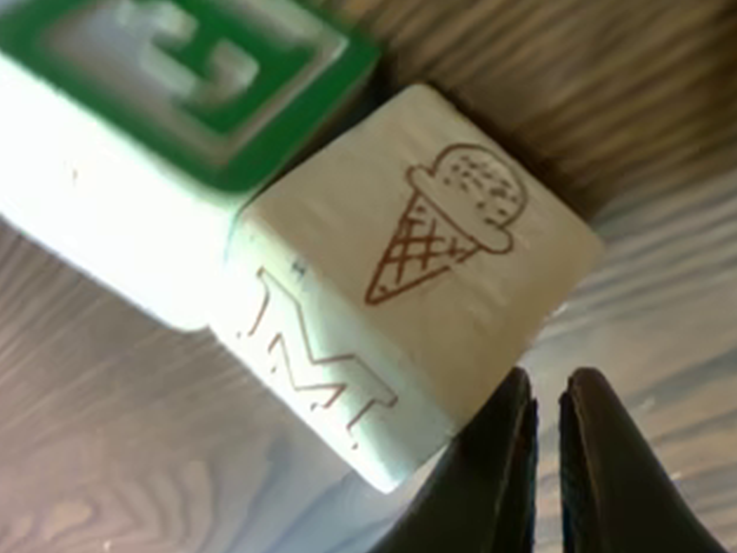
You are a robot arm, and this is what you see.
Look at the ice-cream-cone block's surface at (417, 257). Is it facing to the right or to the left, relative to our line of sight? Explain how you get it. Normal (right, down, forward): [0.23, -0.35, -0.91]
Result: right
